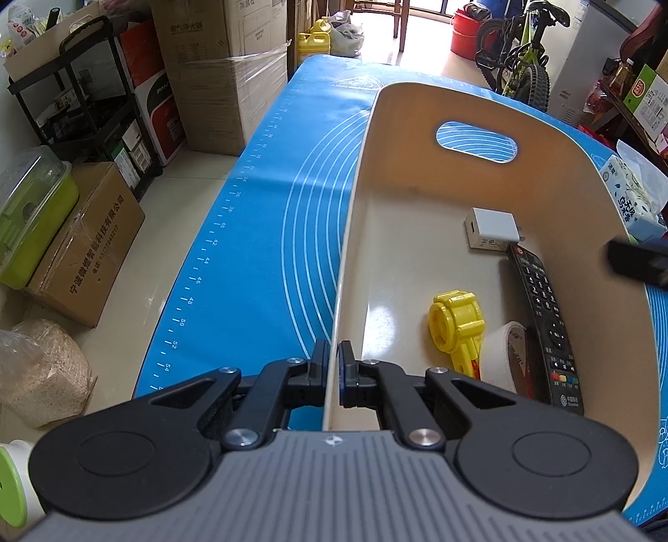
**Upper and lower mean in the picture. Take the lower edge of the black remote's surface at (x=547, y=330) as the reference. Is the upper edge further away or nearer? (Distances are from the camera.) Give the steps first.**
Normal (right, down, forward): [0.25, -0.61, -0.75]
Result: Further away.

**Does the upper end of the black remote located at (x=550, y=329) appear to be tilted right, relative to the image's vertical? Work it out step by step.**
Ends: upper (x=520, y=241); lower (x=569, y=419)
Result: No.

